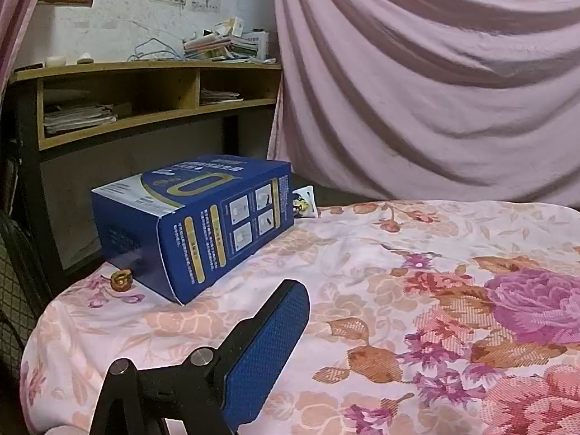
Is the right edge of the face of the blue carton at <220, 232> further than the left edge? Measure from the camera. yep
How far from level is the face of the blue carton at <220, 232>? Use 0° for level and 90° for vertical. 90°
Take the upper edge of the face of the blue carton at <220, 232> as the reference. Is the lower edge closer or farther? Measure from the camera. farther
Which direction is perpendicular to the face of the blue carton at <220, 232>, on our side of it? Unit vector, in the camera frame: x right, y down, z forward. [0.83, 0.13, -0.54]
